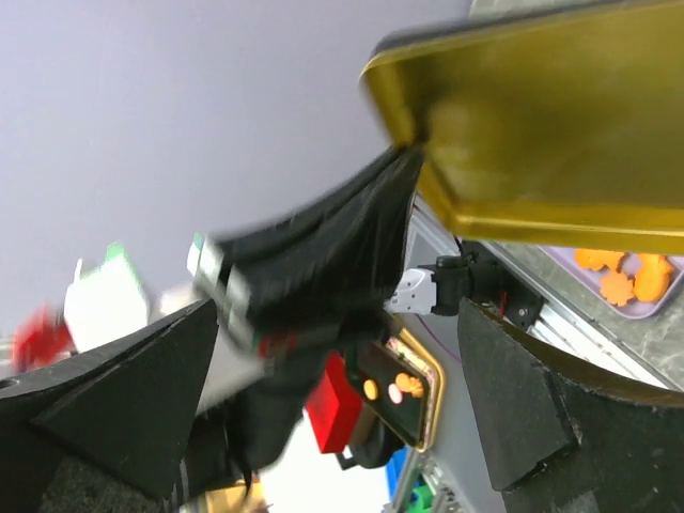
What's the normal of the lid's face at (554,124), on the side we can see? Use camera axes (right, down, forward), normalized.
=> (-0.28, 0.92, -0.29)
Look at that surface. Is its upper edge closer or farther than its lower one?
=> Closer
